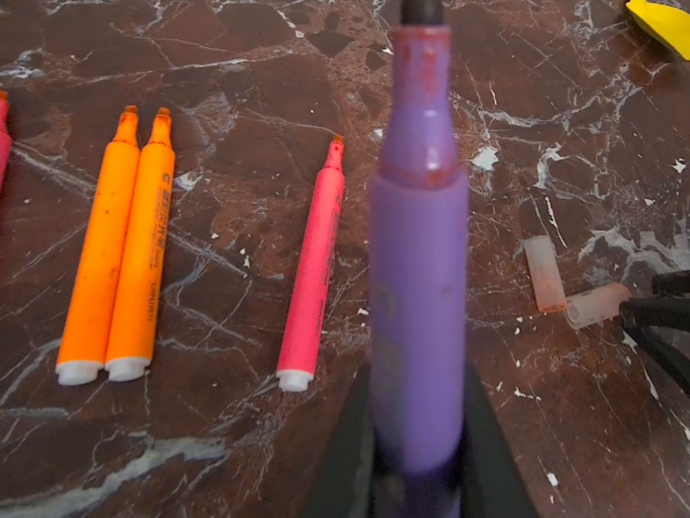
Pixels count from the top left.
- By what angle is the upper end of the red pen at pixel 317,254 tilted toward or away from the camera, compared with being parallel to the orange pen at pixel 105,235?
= 0°.
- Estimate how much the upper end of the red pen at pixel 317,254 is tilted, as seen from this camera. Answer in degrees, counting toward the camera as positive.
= -22
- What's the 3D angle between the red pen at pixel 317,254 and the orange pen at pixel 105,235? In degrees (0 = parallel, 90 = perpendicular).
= 13°.
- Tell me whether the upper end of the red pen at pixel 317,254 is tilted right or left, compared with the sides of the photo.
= Right.
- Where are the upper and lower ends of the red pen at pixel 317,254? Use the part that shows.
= 337,135 and 293,392
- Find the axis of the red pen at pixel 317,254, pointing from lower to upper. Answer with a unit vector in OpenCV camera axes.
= (0.12, -0.93, 0.36)
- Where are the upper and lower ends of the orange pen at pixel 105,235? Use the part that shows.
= 130,105 and 76,384
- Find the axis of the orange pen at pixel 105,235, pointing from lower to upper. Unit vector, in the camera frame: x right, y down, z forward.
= (-0.12, -0.93, 0.34)
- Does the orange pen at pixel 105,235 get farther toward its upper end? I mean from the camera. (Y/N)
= Y
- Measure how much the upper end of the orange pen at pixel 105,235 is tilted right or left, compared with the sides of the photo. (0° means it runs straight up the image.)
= Right by 11°.
